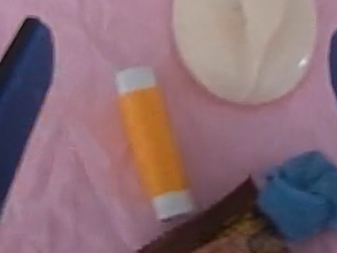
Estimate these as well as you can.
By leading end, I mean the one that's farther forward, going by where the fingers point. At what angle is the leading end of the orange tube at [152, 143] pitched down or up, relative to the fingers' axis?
39 deg up
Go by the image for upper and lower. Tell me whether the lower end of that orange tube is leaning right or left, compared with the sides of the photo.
right
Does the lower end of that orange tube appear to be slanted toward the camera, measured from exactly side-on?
yes
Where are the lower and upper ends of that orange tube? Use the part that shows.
[176, 219] and [130, 67]
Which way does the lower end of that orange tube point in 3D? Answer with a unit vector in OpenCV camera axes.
[0.28, 0.94, -0.19]
